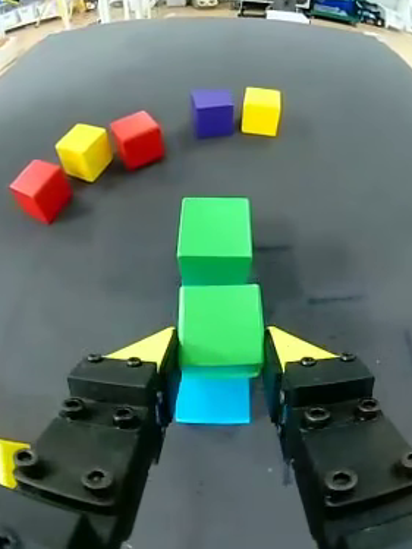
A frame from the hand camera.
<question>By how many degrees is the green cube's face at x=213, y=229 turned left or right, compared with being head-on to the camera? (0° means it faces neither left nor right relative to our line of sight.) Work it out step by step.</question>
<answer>Normal (right, down, forward): (-0.02, -0.45, -0.89)
Result: 0°</answer>
